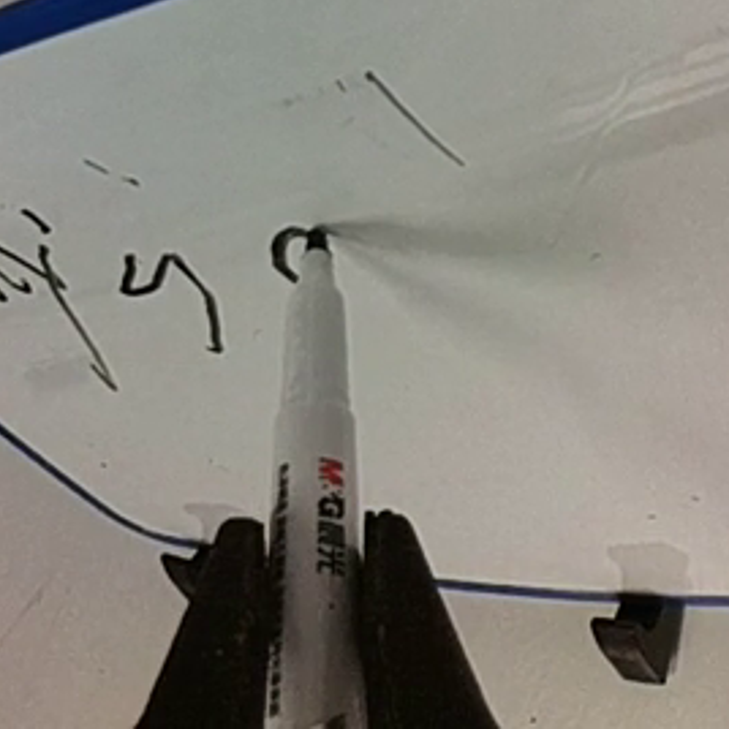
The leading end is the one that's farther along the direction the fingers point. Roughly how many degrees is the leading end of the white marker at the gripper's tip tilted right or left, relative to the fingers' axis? right by 1 deg
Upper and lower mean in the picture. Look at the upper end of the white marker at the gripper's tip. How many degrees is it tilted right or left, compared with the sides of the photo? right by 1 deg
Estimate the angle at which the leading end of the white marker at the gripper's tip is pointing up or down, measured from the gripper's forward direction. down by 3 deg
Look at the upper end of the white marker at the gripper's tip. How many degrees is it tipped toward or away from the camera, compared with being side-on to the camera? away from the camera by 46 deg
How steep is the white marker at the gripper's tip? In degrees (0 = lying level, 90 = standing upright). 23 deg
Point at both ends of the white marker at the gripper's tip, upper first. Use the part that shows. [318, 232] and [311, 728]
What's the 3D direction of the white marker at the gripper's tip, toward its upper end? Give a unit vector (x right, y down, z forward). x=-0.03, y=-0.65, z=0.76
